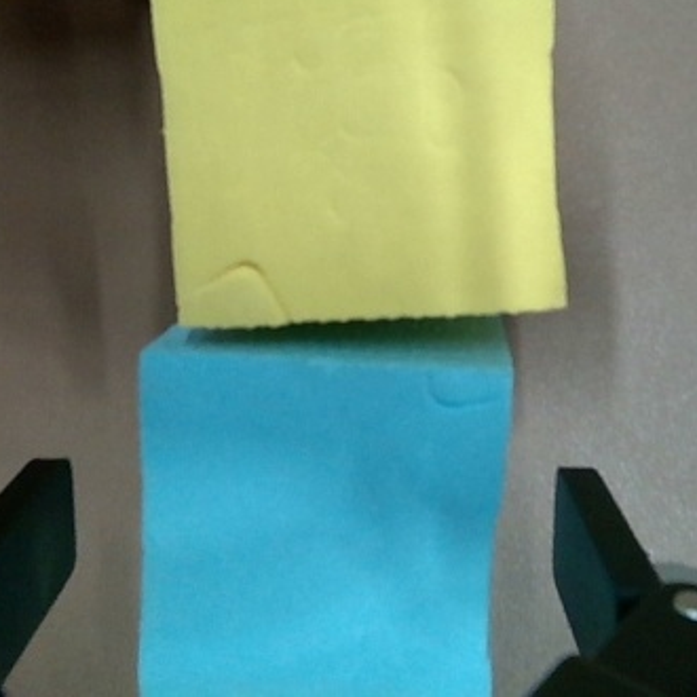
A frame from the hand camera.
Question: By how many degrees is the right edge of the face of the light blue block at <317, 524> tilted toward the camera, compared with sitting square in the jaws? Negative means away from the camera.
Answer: 4

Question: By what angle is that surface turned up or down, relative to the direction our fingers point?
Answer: 1° down.

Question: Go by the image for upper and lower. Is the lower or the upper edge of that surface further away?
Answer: The lower edge.

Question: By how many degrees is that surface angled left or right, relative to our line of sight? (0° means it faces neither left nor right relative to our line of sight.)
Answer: 8° left.

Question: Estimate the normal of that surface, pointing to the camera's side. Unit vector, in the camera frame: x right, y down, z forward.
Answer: (-0.10, 0.28, -0.95)

